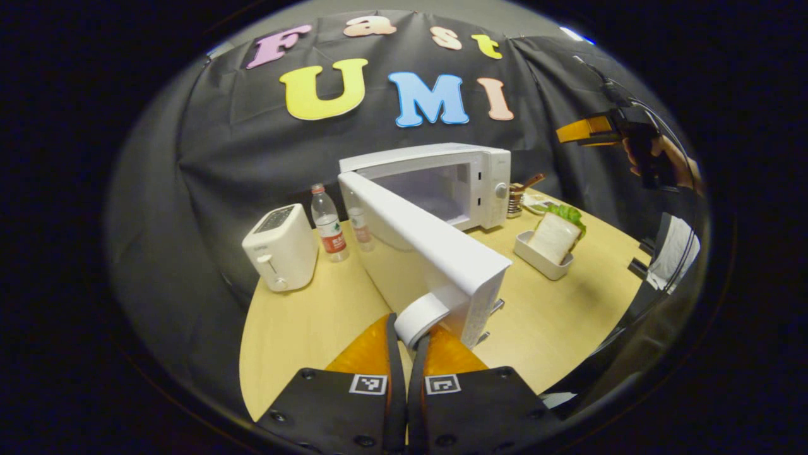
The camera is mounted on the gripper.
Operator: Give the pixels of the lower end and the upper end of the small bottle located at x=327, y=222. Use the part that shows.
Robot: x=340, y=261 and x=317, y=183
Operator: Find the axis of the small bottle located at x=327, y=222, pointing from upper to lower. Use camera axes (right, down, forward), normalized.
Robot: [0.18, 0.95, 0.27]
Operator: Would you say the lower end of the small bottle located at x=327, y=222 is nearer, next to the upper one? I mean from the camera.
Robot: No.
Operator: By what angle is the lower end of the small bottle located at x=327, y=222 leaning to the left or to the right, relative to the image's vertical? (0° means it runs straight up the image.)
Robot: Right by 17°.
